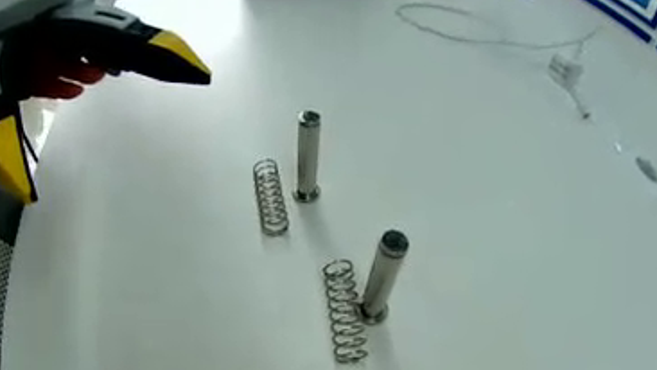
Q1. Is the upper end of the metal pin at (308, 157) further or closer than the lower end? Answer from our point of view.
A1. closer

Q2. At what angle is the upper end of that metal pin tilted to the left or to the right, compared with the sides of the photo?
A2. 1 degree right

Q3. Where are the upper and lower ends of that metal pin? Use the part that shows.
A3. (309, 112) and (307, 202)

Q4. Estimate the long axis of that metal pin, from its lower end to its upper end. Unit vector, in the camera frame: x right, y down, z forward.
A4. [0.05, -0.71, -0.70]

